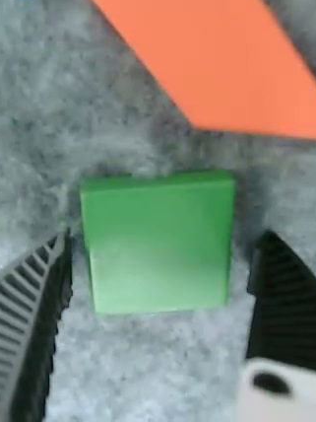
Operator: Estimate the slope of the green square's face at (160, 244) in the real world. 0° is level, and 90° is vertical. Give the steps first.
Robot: Normal (right, down, forward): (0.07, 0.41, -0.91)
Up: (0.07, 0.43, -0.90)
Result: 1°.
